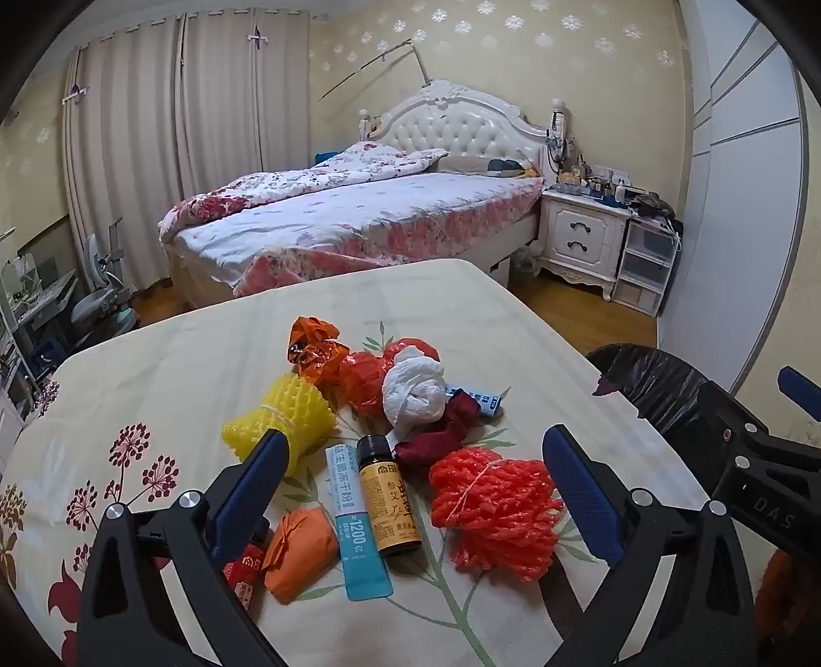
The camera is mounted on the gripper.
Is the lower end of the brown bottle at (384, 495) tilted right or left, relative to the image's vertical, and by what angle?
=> 15° right
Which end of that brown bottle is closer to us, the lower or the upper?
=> the lower end
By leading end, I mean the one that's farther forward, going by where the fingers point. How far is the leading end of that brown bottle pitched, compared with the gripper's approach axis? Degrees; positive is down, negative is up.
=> -25
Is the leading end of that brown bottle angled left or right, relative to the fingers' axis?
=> left
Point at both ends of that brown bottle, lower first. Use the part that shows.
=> (401, 554) and (369, 435)
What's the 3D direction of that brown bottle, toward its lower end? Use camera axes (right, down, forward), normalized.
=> [0.26, 0.60, -0.76]
